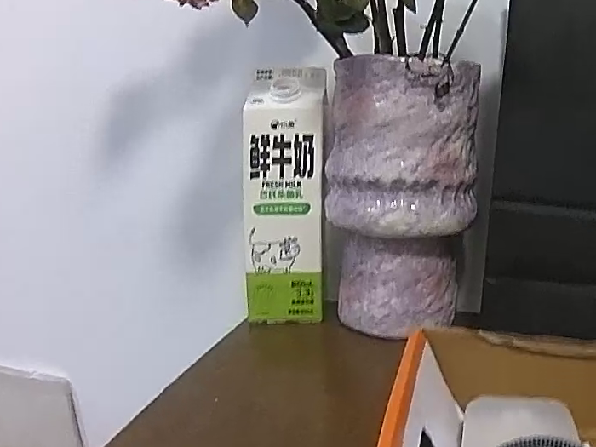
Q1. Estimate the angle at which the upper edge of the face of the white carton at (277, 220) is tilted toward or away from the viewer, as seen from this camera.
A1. 10° toward the viewer.

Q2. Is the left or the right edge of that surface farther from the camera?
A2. The left edge.

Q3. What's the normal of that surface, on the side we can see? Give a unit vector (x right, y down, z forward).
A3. (-0.12, 0.18, -0.98)

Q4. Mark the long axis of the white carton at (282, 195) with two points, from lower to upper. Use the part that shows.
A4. (286, 322) and (284, 68)

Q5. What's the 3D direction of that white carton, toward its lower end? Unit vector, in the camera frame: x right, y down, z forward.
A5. (0.03, 0.98, 0.17)

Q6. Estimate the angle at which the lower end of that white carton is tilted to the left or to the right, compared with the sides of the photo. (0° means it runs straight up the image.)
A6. 1° to the right.

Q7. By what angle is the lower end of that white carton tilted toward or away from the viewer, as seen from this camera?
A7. 8° away from the viewer.

